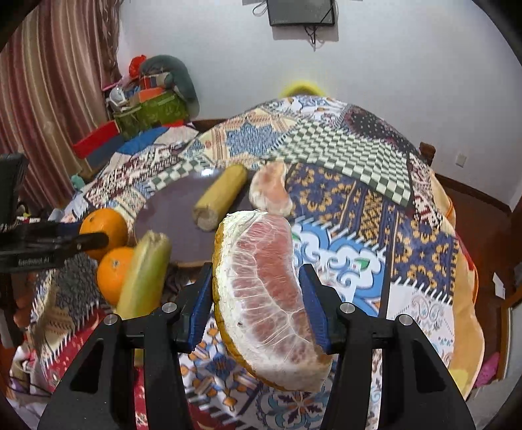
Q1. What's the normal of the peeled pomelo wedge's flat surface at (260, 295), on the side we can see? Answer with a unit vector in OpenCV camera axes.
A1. (0.21, -0.68, -0.70)

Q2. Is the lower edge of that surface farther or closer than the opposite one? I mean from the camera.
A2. Closer

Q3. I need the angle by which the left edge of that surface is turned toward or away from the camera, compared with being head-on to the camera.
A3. Toward the camera by 13 degrees

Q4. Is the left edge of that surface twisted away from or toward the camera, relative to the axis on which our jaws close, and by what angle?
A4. Toward the camera by 11 degrees

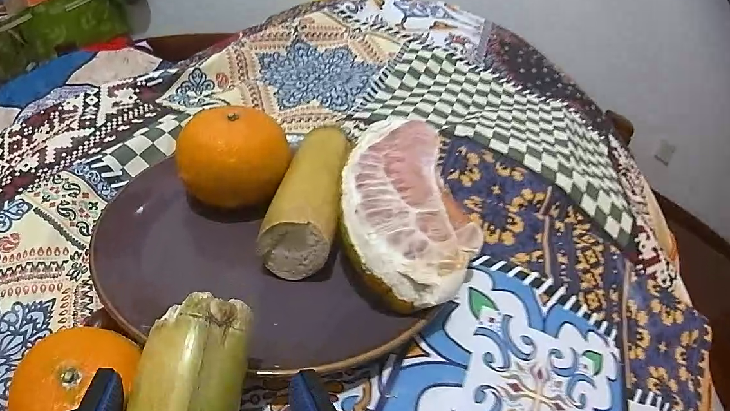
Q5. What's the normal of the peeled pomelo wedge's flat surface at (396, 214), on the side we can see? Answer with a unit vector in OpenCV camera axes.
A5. (-0.06, -0.67, -0.74)

